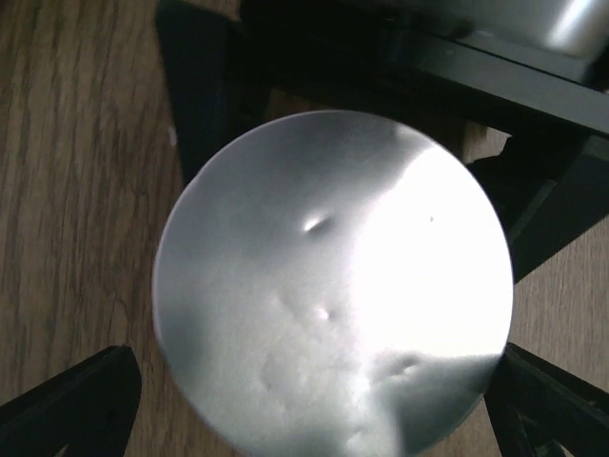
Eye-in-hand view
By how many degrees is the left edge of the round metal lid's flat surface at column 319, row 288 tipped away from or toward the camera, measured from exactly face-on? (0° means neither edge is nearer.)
5 degrees toward the camera
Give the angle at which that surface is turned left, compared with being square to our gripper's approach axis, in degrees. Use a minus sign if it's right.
-5
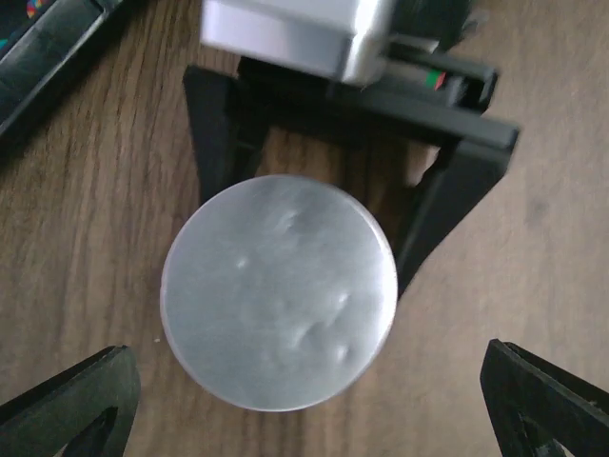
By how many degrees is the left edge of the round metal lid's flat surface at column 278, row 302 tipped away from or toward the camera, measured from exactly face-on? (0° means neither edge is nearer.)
5 degrees away from the camera
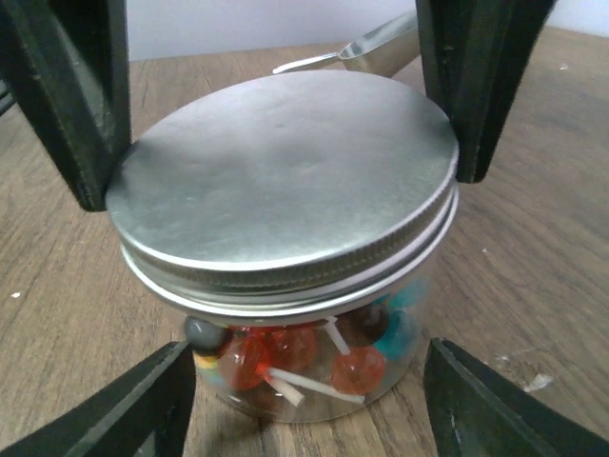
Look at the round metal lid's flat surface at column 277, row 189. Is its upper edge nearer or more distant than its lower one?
more distant
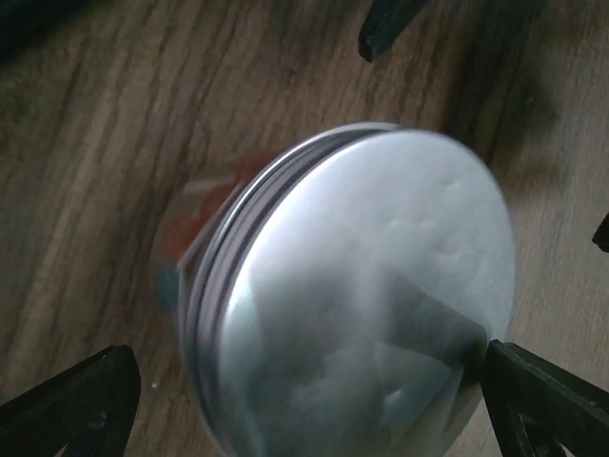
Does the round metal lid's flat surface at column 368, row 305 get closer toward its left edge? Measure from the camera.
yes
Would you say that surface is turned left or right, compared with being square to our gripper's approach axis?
right
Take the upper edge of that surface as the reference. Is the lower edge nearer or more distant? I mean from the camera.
more distant
